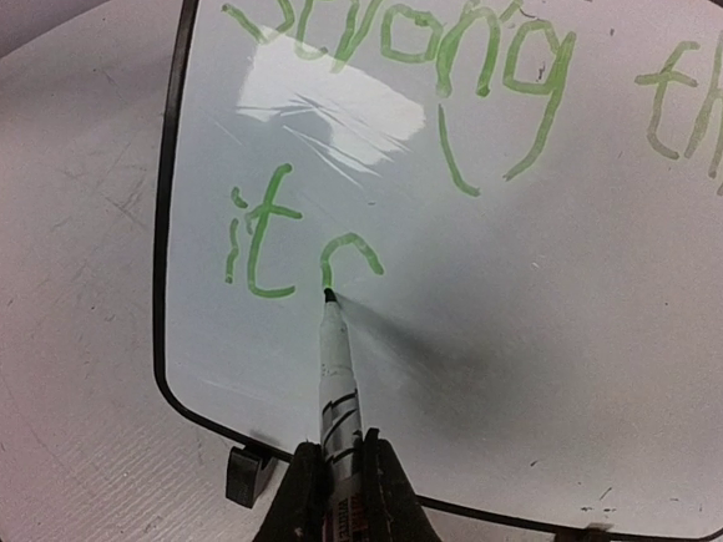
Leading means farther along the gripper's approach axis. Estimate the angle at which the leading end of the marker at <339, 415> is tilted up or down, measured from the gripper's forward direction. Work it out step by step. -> Ends: upper <329, 289>; lower <351, 541>
Axis, lower to upper (right, down, forward): (-0.11, -0.48, 0.87)
Fingers: (-0.04, -0.50, 0.86)
Result: down by 1°
